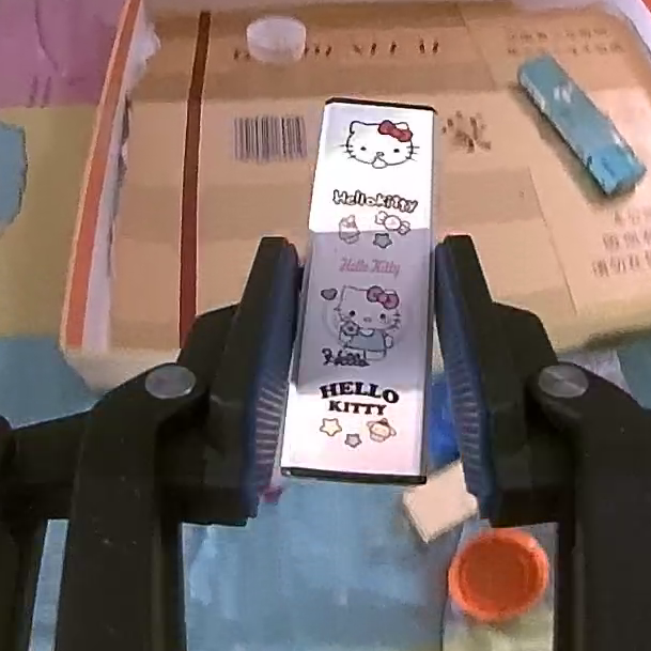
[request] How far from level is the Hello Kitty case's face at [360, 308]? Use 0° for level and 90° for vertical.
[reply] 14 degrees
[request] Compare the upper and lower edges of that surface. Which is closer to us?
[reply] The lower edge
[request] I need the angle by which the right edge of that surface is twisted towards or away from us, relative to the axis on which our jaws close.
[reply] Away from us by 5 degrees
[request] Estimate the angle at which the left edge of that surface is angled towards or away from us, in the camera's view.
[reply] Towards us by 6 degrees
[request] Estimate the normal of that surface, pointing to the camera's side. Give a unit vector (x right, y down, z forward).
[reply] [0.05, -0.23, -0.97]
